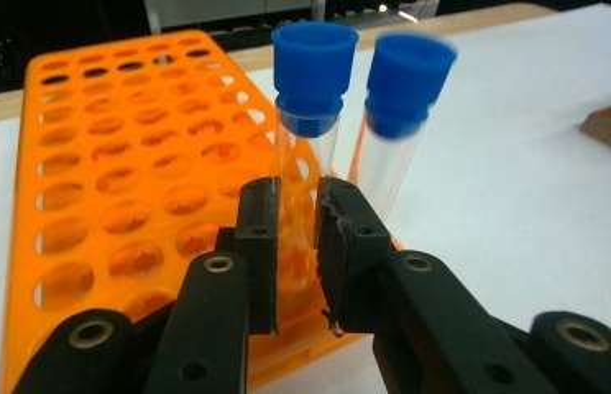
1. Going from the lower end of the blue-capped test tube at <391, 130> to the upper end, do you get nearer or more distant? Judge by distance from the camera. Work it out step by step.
Ends: upper <417, 33>; lower <367, 215>
Axis, lower to upper (right, down, forward): x=0.02, y=-0.60, z=-0.80
Result: nearer
